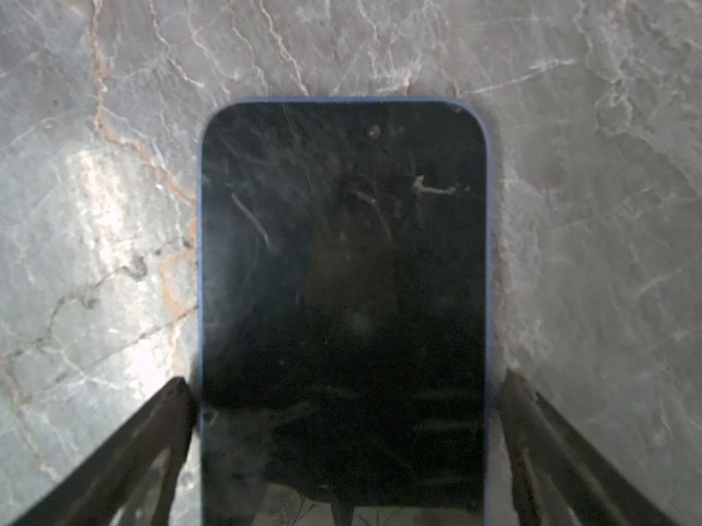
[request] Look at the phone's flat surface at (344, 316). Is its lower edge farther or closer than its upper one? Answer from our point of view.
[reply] farther
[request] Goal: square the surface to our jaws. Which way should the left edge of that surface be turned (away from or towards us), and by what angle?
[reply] 0°
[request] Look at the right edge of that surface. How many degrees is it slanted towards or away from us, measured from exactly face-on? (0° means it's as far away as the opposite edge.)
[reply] away from us by 1°
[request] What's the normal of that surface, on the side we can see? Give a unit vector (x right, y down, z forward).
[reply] [0.03, 0.17, -0.99]
